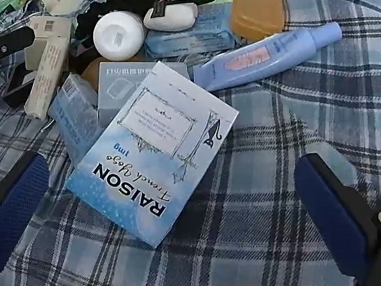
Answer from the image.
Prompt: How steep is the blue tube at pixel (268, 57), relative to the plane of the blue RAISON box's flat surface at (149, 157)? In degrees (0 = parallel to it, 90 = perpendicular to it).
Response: 33 deg.

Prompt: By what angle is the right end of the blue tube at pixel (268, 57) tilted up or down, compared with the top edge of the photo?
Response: 21 deg up.

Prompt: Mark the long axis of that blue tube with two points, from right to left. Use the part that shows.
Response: (340, 28) and (194, 85)

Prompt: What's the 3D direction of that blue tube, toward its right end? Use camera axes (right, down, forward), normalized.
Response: [0.92, -0.29, -0.26]

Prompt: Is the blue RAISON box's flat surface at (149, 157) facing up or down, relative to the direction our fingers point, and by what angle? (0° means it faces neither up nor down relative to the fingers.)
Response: 43 deg up.

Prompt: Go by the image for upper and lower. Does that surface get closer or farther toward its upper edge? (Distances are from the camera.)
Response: Farther.

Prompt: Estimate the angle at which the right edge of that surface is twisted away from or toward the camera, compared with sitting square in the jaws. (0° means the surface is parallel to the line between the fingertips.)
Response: 10 deg away from the camera.

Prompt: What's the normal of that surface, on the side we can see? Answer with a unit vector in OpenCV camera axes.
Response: [0.24, -0.24, -0.94]

